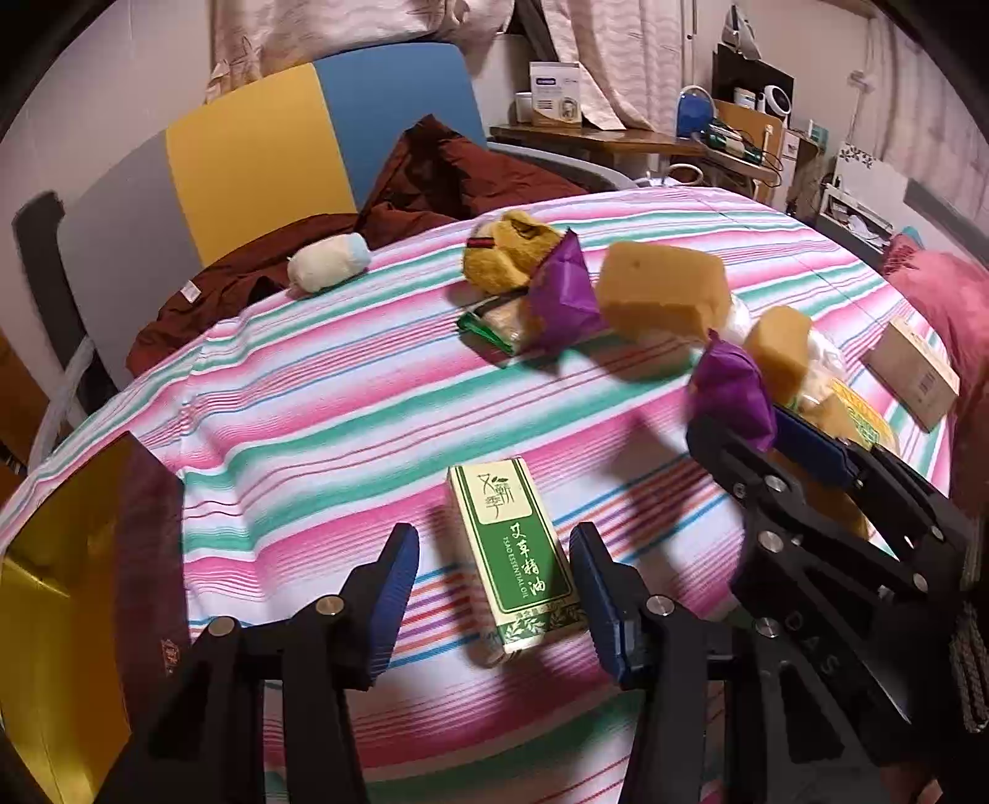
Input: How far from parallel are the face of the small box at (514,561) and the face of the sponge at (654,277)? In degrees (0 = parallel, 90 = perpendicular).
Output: 47 deg.
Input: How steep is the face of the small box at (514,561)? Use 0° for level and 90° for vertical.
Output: 10 deg.
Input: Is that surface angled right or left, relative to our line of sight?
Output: Right.
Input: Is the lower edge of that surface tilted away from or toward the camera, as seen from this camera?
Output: Toward.
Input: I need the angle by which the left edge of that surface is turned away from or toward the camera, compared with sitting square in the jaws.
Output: 5 deg toward.
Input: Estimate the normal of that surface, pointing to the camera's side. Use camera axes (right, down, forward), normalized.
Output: (0.10, -0.74, -0.67)
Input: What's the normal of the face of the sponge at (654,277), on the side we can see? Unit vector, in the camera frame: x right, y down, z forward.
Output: (-0.62, -0.38, -0.69)
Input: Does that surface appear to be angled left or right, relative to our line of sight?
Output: Left.
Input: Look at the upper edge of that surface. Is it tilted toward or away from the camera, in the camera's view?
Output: Away.
